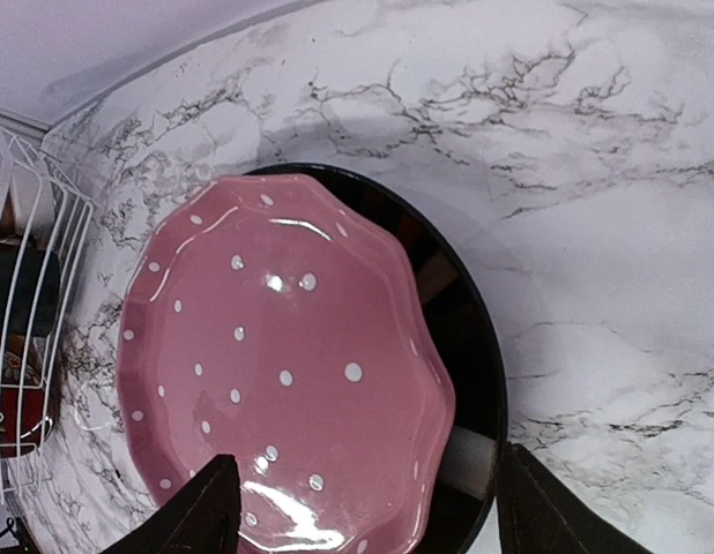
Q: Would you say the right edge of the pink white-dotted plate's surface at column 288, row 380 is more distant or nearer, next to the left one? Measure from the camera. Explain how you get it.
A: Normal (right, down, forward): x=-0.49, y=-0.11, z=-0.87
Result: Nearer
